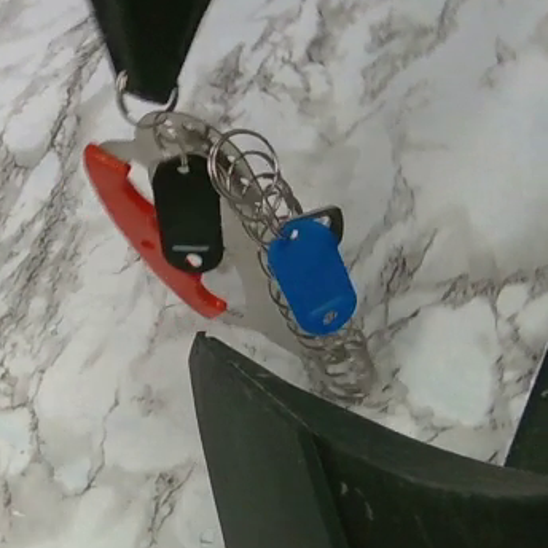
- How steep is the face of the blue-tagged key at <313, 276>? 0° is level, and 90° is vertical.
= 60°.
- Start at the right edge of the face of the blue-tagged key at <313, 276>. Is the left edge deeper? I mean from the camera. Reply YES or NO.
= NO
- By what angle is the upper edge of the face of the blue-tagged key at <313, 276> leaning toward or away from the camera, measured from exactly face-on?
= 26° toward.
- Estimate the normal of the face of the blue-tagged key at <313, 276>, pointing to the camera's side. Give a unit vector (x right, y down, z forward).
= x=0.26, y=0.41, z=-0.87
